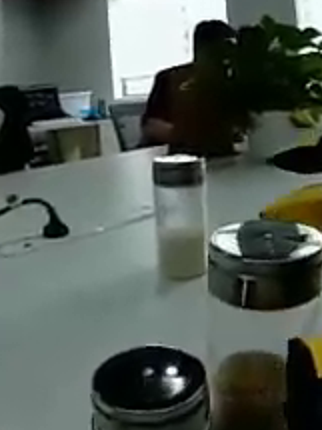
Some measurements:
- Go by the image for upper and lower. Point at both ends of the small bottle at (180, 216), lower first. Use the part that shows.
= (183, 279) and (176, 154)
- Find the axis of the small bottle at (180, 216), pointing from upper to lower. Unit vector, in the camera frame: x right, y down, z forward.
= (0.07, 0.95, 0.30)
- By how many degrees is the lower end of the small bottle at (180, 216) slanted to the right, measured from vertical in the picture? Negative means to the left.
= 3
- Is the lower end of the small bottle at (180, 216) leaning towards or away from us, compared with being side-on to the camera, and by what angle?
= 18 deg away.
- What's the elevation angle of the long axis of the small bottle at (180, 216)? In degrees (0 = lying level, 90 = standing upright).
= 89 deg.
